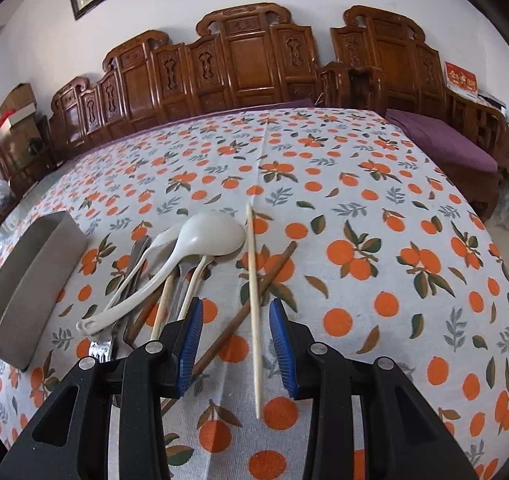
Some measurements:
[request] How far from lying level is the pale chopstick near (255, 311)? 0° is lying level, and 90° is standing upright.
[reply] 2°.
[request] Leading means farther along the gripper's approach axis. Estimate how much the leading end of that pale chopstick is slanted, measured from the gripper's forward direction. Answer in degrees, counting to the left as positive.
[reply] 0
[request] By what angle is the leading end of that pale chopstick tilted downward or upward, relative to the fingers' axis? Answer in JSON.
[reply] {"direction": "up", "degrees": 35}
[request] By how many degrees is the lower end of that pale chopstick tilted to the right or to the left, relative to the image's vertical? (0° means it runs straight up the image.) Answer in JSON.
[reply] {"direction": "right", "degrees": 3}
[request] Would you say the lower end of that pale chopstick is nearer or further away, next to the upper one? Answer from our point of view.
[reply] Nearer.
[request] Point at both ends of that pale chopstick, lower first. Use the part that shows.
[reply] (259, 418) and (248, 203)
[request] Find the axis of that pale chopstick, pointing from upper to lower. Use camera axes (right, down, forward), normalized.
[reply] (0.06, 0.73, -0.68)
